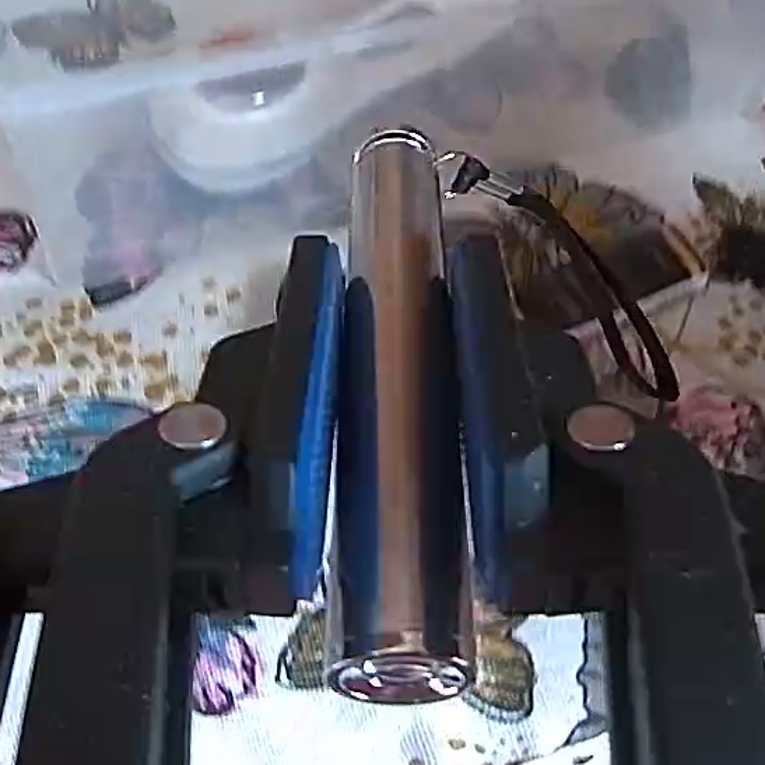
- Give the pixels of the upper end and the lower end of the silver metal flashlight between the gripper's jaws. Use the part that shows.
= (394, 129) and (404, 704)
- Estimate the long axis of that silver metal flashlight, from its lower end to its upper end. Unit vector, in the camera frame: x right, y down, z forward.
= [0.00, -0.83, 0.56]
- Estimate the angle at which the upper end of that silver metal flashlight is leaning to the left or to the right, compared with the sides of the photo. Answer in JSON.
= {"direction": "left", "degrees": 1}
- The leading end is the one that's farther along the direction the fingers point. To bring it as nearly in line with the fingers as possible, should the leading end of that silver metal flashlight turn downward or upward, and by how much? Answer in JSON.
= {"turn": "down", "degrees": 18}
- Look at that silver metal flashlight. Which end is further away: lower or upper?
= upper
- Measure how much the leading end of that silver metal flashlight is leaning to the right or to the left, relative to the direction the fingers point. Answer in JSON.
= {"direction": "none", "degrees": 0}
